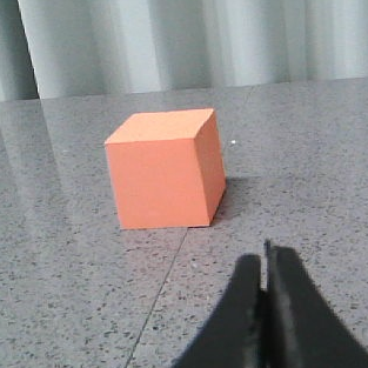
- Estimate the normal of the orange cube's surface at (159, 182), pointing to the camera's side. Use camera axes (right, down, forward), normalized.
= (-0.21, 0.42, -0.88)
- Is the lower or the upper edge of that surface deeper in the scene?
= lower
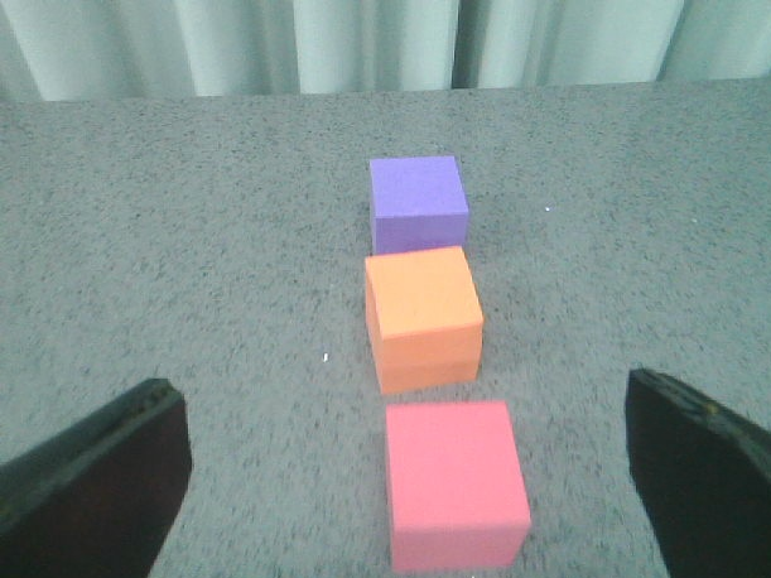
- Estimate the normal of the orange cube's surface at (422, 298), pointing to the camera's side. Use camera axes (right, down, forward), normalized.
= (0.00, -0.65, -0.76)
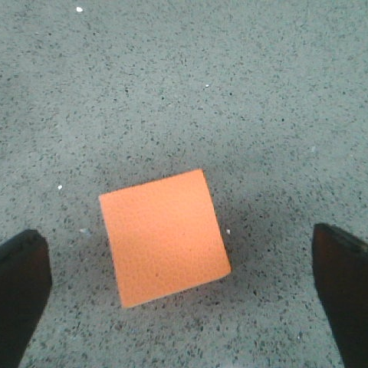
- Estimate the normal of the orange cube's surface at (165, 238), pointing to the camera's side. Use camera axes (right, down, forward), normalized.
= (0.07, -0.30, -0.95)
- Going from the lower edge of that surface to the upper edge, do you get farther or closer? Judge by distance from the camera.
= farther
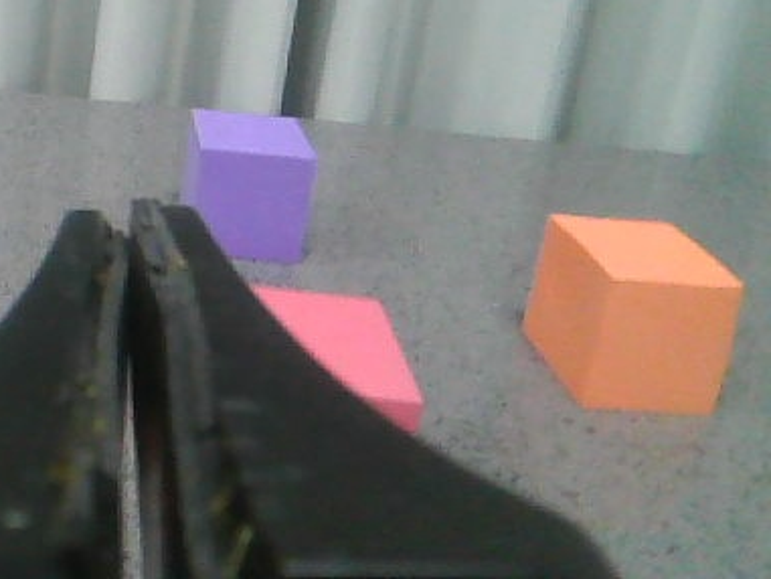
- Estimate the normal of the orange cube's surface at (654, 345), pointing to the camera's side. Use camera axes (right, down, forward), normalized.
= (0.27, 0.48, -0.83)
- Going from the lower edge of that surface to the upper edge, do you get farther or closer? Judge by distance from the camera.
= closer
